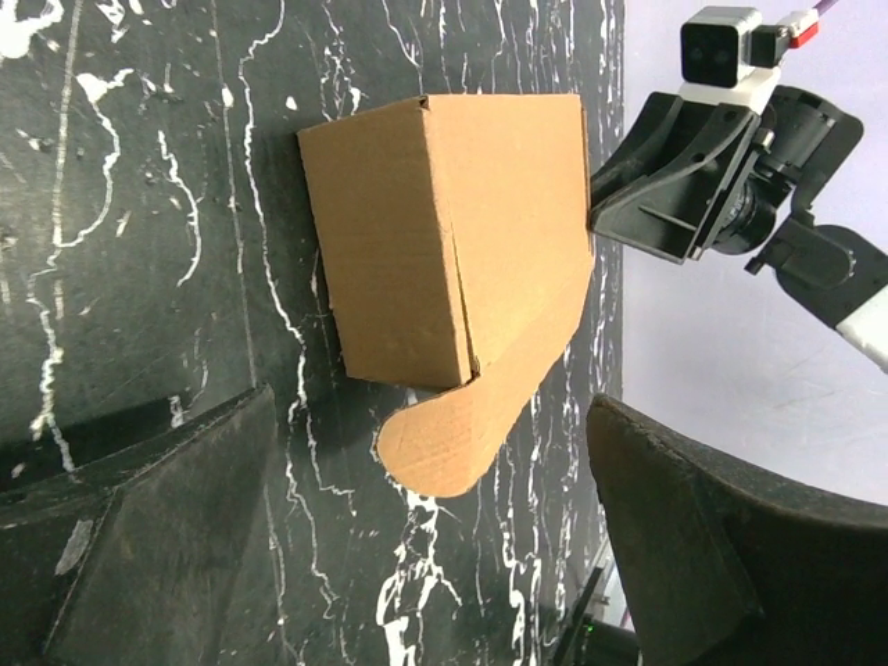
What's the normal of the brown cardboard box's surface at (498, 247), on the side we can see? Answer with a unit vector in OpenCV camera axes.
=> [0.88, 0.04, -0.47]
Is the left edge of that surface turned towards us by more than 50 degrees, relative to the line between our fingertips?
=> Yes
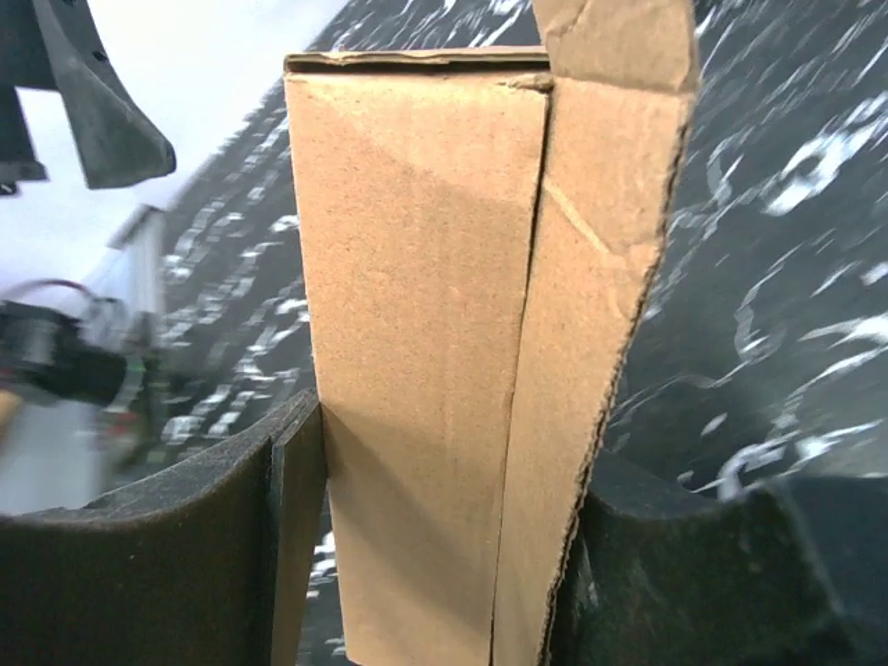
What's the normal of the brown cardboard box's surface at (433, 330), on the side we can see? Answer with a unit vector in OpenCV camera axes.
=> [-0.32, 0.42, -0.85]
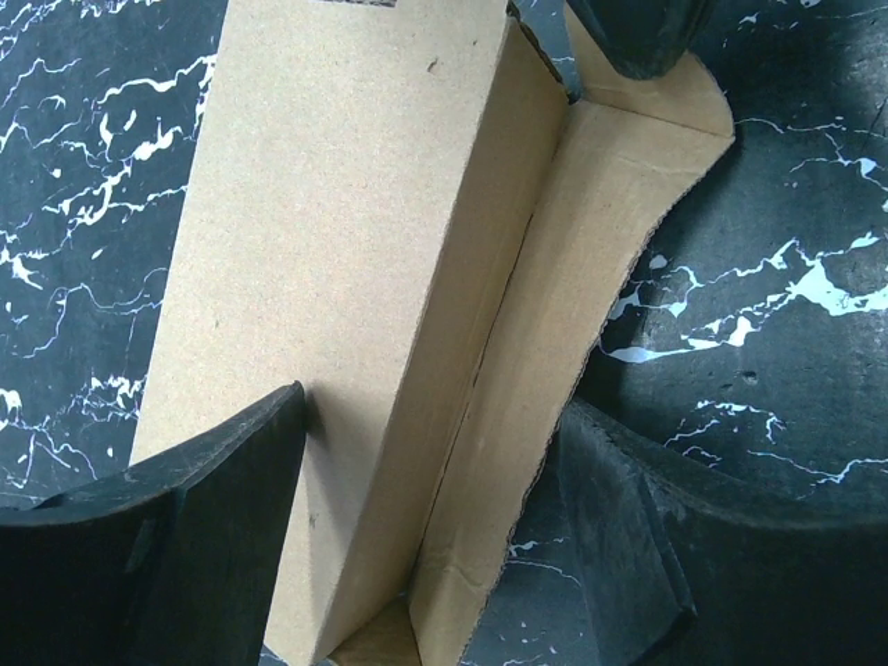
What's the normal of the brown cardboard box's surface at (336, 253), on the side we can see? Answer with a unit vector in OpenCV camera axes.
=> [-0.43, 0.03, -0.90]
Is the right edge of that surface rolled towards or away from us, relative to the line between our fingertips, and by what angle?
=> 26 degrees towards
